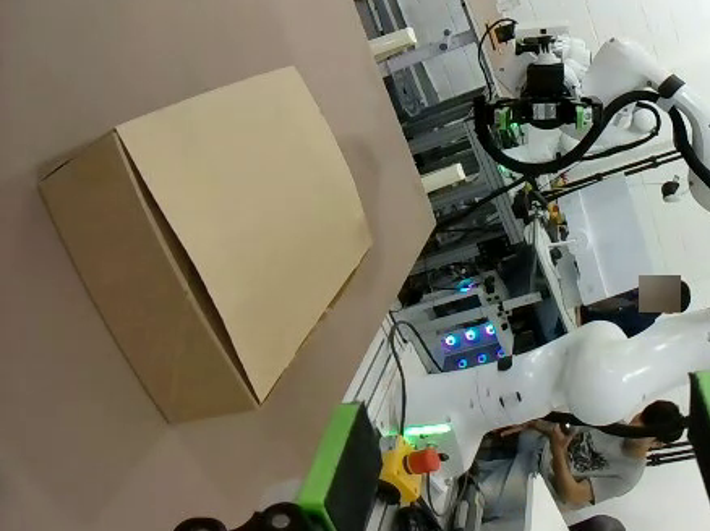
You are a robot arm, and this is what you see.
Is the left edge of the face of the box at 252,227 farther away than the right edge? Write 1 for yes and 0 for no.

0

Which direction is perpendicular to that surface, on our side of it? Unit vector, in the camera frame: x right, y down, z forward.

[0.86, -0.26, -0.44]

